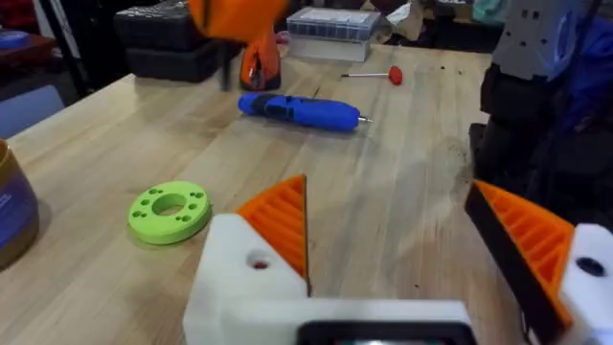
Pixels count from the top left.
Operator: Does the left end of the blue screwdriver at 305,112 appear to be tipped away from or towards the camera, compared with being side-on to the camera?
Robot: away
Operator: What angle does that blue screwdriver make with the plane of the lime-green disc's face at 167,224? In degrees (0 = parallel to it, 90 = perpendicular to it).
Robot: 1°
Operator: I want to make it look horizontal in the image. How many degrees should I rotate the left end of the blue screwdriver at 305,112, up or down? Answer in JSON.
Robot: {"turn": "down", "degrees": 10}
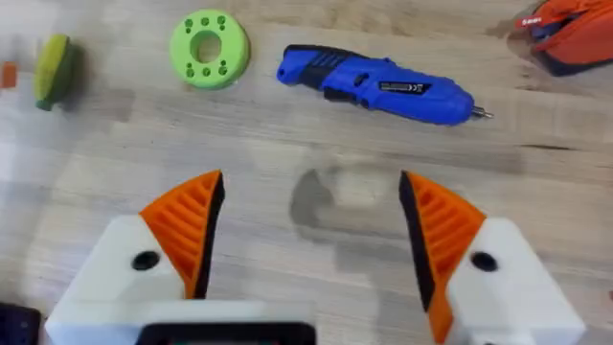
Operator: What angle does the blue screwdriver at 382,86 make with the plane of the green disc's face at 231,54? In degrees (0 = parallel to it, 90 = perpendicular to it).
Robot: 1°
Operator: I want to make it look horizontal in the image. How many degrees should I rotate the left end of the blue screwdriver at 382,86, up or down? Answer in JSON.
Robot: {"turn": "down", "degrees": 16}
